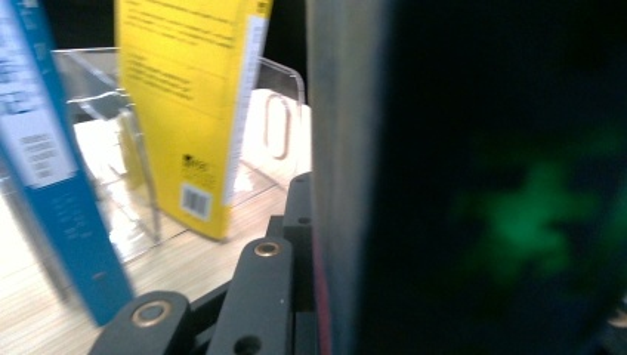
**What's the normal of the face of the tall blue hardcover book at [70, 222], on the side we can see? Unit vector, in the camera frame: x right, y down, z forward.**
(0.61, 0.48, -0.63)

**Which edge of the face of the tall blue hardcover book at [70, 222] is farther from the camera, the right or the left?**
The right edge.

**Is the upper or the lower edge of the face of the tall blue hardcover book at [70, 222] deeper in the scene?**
The lower edge.

